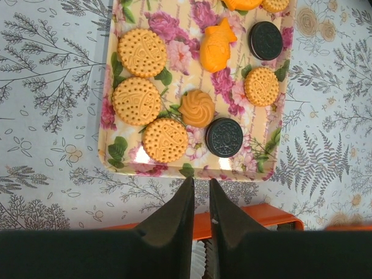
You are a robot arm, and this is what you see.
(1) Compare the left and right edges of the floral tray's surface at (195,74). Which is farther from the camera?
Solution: the right edge
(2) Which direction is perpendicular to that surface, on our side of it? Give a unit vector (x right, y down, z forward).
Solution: (0.33, 0.05, -0.94)
